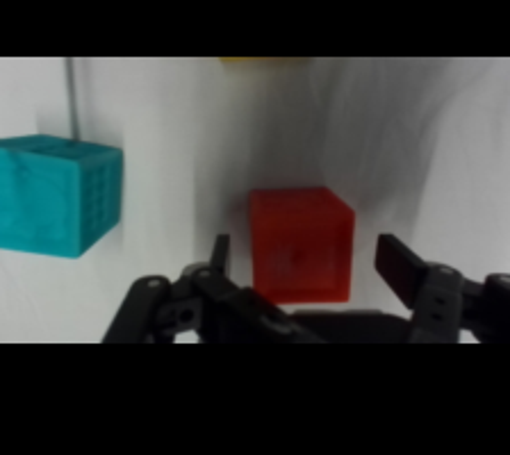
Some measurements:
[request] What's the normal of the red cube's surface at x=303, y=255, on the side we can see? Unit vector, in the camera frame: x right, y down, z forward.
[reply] (0.02, 0.33, -0.94)
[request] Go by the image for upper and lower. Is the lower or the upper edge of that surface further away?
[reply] lower
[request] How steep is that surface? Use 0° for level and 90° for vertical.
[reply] 2 degrees
